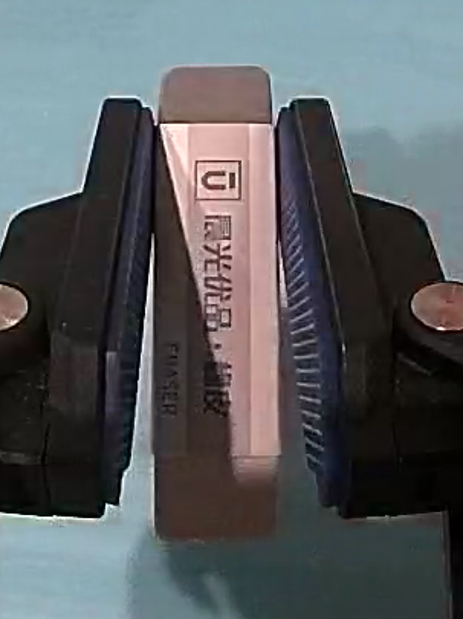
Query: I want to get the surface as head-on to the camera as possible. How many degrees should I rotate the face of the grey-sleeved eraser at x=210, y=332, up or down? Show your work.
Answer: Normal (right, down, forward): [0.03, 0.12, -0.99]
Result: turn it up by 8 degrees
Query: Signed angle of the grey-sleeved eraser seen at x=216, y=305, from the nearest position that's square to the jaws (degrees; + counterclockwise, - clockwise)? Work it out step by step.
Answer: Ends: upper x=216, y=67; lower x=216, y=540
Axis, lower to upper (right, down, forward): [0.00, -0.99, -0.12]
Fingers: [-0.02, -0.65, 0.76]
Result: 0
